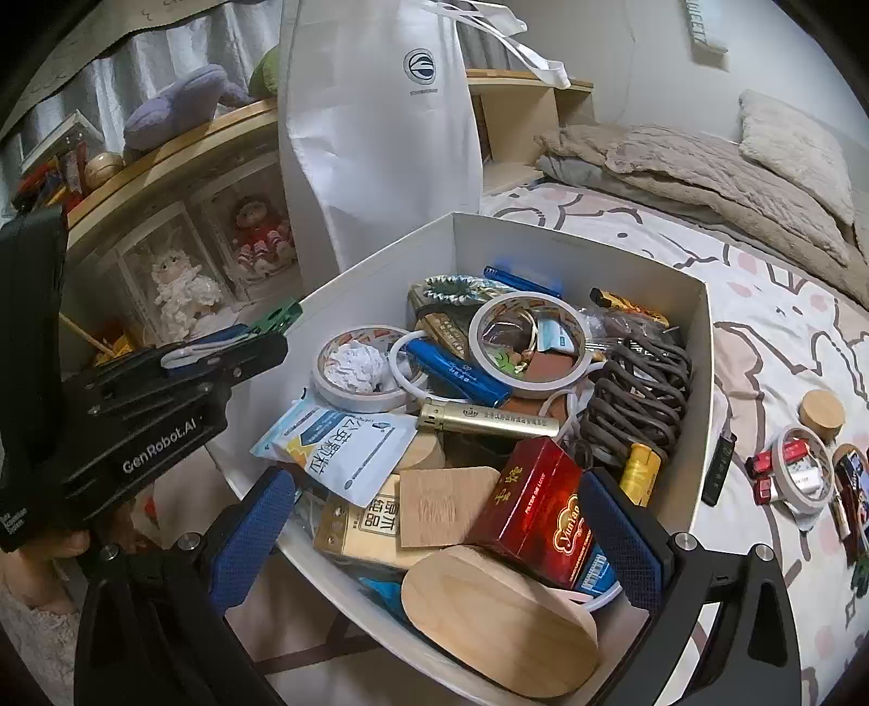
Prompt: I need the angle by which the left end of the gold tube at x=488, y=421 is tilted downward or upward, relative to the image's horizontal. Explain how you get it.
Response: Ends: left x=418, y=412; right x=558, y=430
Result: up by 7 degrees

